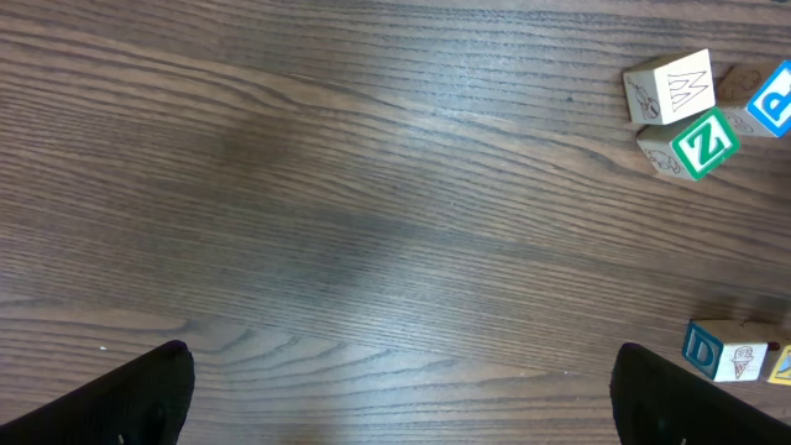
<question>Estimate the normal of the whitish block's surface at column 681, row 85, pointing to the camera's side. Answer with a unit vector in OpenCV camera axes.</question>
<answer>(0.05, 0.28, -0.96)</answer>
